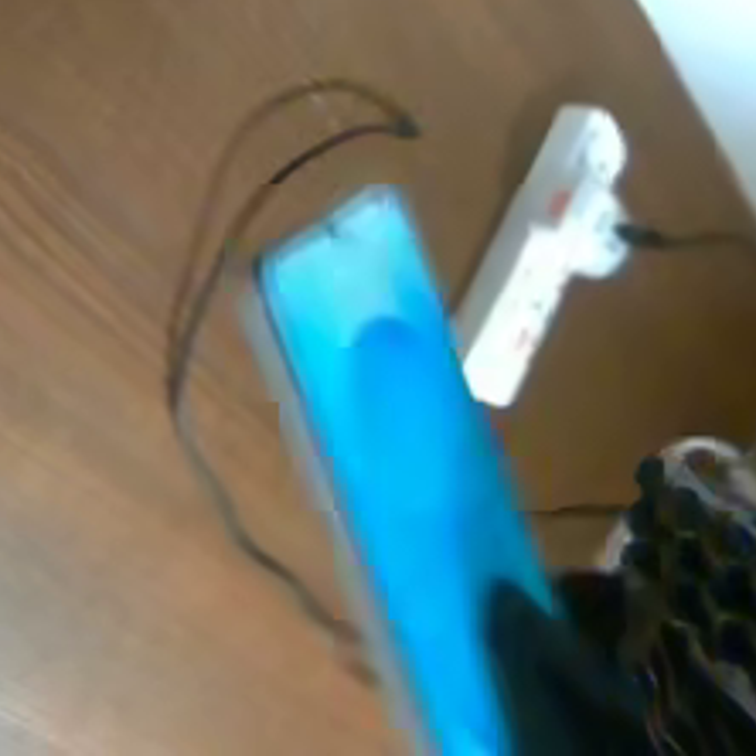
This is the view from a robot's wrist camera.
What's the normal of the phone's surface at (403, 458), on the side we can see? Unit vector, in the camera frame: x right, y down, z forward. [0.75, -0.10, -0.65]
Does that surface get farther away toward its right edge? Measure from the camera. yes
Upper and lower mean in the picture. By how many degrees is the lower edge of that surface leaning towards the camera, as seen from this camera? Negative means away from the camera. 5
